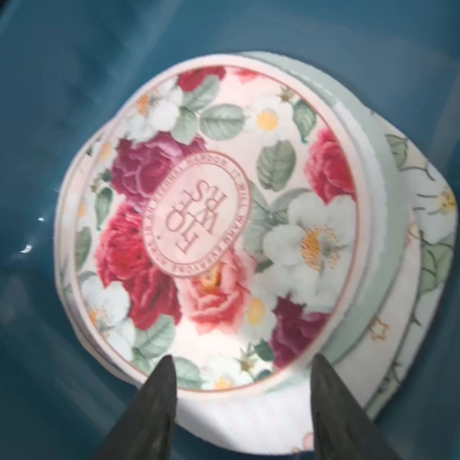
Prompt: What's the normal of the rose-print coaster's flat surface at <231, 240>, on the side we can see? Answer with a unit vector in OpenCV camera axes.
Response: x=-0.32, y=-0.12, z=-0.94

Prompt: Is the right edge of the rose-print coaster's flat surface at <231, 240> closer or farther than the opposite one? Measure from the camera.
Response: Closer.

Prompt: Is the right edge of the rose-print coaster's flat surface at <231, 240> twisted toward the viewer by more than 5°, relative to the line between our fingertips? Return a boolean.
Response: True

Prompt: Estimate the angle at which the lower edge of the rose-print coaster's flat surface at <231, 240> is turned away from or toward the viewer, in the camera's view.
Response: 5° toward the viewer.

